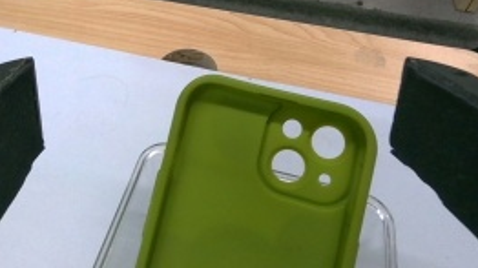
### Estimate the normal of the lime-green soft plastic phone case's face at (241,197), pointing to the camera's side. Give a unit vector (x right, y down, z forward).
x=0.01, y=0.04, z=-1.00

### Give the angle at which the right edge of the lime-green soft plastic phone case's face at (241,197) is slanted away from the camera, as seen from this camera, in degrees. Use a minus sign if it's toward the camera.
1

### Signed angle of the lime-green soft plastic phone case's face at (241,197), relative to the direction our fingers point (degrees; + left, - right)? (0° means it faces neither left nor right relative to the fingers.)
9

